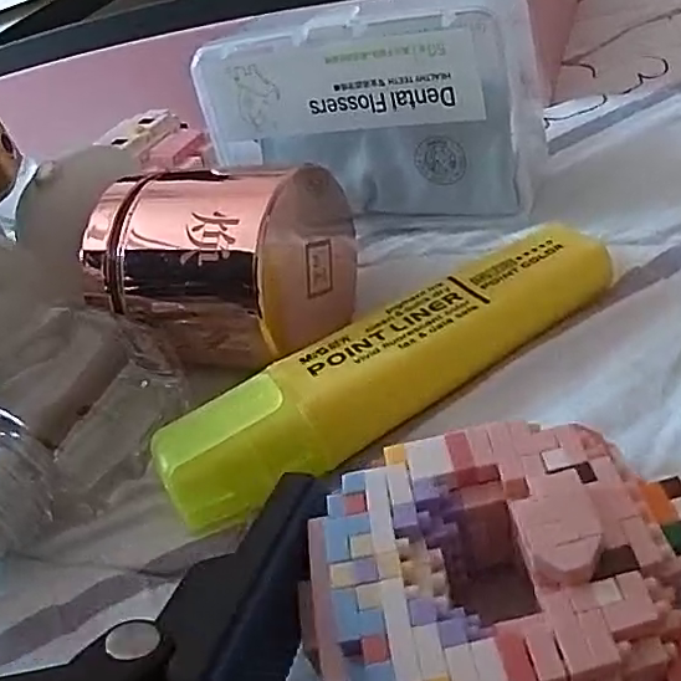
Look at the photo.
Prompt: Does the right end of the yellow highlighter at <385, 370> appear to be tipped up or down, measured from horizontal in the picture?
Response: Up.

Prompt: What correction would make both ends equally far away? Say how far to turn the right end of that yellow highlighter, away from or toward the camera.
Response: Turn it 17° toward the camera.

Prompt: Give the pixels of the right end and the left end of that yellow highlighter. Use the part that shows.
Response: <604, 246> and <168, 493>

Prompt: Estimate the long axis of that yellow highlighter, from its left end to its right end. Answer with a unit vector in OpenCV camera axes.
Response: [0.86, -0.46, 0.24]

